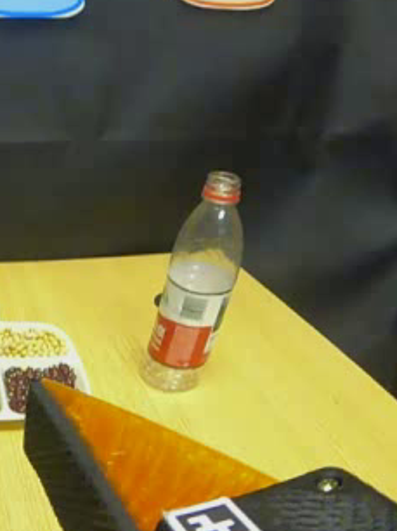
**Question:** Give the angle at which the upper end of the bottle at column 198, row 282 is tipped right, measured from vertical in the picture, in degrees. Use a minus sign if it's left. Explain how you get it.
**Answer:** Ends: upper column 221, row 171; lower column 165, row 390
Result: 14

